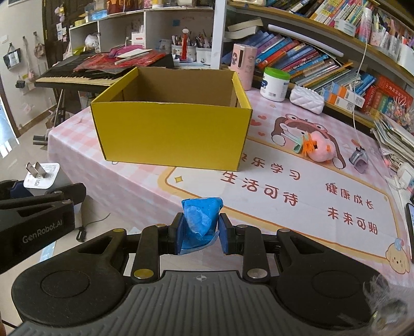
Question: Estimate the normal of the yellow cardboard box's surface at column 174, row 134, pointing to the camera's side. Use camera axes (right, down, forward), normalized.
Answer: (-0.03, 0.69, -0.72)

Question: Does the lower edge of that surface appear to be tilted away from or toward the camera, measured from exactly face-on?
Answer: Away from the camera.

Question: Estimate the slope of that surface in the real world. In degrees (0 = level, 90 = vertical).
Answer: 90 degrees.

